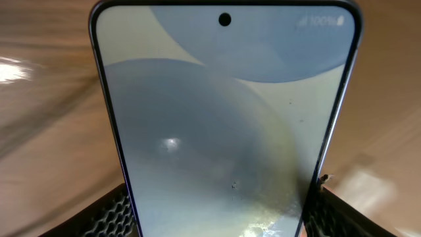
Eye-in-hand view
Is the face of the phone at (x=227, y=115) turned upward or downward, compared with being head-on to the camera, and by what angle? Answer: downward by 24 degrees
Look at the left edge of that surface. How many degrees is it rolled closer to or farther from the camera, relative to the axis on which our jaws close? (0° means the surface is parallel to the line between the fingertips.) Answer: farther from the camera by 1 degree
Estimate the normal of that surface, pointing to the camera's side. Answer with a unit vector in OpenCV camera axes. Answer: (-0.03, 0.42, -0.91)
